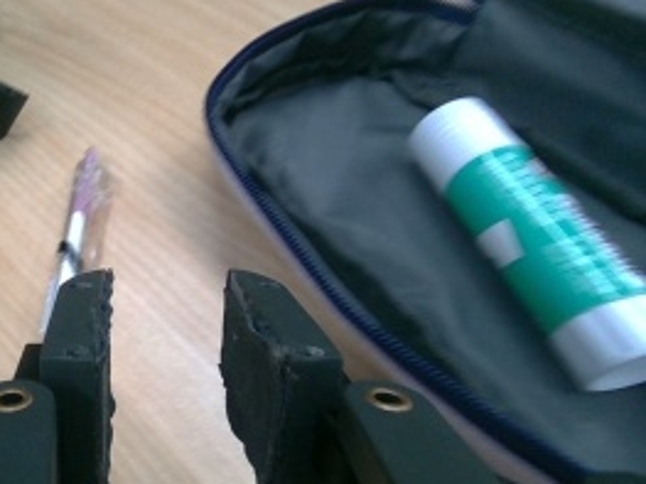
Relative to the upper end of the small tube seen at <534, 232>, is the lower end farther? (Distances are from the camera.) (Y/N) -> N
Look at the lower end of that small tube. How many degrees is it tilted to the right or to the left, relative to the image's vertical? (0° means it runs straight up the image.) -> 37° right
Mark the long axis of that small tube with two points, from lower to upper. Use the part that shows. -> <645, 379> and <441, 106>
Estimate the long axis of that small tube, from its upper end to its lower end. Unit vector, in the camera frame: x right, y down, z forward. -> x=0.31, y=0.76, z=-0.57
